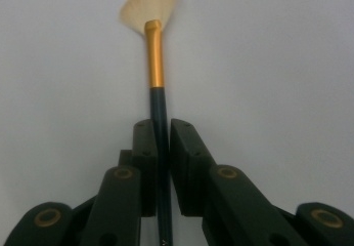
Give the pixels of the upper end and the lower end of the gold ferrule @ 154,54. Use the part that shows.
152,20 and 157,87

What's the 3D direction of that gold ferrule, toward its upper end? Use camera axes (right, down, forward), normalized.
[-0.08, -0.99, 0.08]

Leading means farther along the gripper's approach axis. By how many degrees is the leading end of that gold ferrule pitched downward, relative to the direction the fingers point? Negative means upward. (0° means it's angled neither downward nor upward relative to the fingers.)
-67

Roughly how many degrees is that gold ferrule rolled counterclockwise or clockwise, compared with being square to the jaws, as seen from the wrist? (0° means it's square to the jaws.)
4 deg CCW

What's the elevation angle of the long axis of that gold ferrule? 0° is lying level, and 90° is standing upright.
2 deg

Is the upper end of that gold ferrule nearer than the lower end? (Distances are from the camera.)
no

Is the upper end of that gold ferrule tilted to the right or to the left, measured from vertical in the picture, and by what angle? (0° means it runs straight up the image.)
4 deg left

